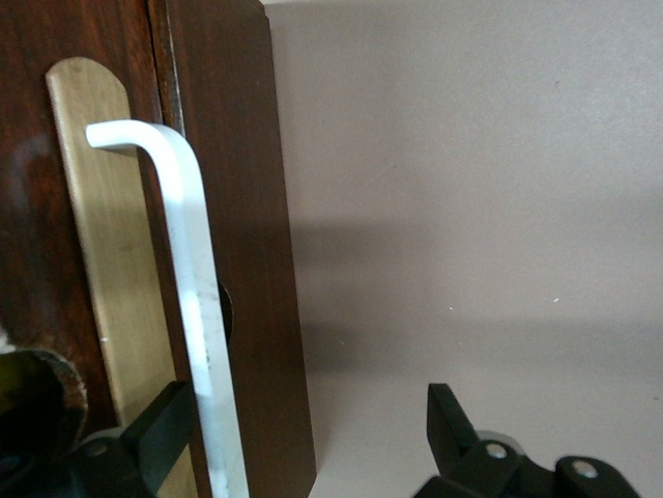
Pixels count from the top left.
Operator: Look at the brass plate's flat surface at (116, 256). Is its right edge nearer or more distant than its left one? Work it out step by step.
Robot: Normal (right, down, forward): x=0.95, y=-0.06, z=-0.31
Result: more distant
